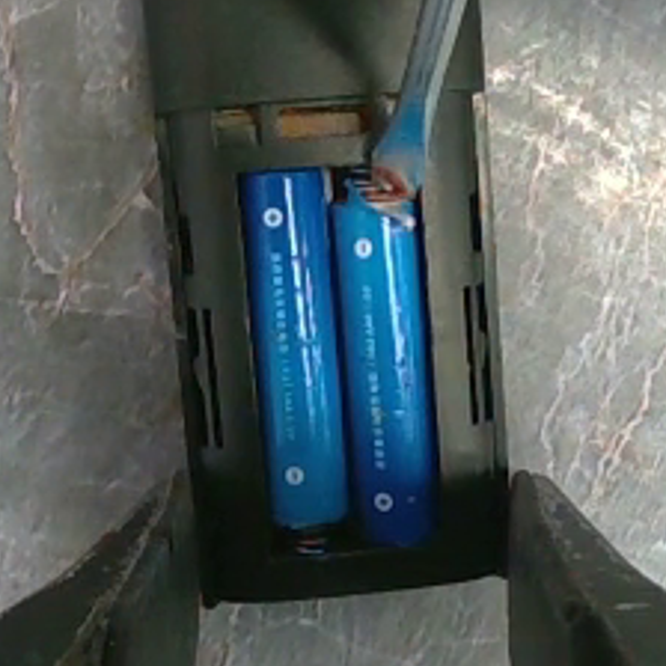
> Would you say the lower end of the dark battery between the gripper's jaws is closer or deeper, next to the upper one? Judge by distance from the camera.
deeper
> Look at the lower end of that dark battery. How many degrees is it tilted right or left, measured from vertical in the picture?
4° right
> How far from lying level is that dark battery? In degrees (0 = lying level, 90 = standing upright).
1°
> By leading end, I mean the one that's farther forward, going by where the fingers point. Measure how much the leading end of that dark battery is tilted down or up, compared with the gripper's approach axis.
48° up
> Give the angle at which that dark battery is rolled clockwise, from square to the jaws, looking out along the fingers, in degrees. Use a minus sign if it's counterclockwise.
-5
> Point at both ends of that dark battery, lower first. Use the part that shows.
(401,546) and (376,189)
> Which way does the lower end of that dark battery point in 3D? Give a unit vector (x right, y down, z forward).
(0.07, 0.99, 0.11)
